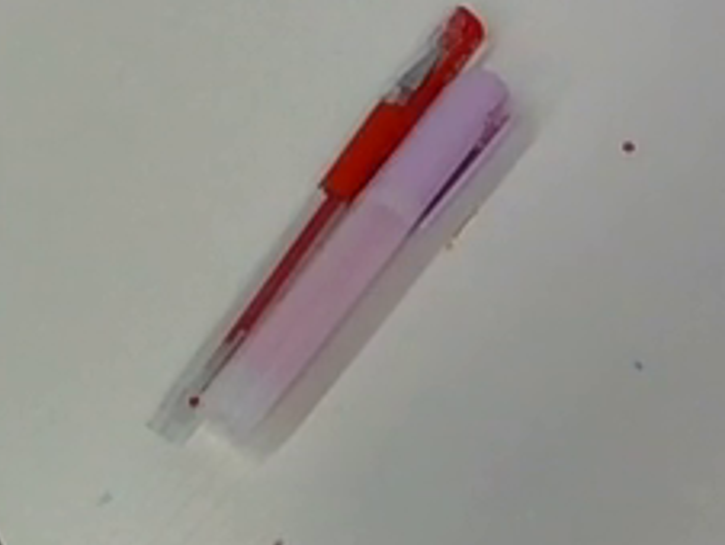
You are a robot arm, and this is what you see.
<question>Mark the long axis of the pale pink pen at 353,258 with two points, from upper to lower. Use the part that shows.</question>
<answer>499,78 and 218,423</answer>
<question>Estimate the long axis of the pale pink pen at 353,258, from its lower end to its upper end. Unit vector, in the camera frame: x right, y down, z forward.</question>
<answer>[0.60, -0.78, 0.16]</answer>
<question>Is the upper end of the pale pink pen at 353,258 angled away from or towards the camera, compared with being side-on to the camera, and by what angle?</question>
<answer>10 degrees away</answer>
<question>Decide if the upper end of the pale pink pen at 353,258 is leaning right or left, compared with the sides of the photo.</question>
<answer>right</answer>
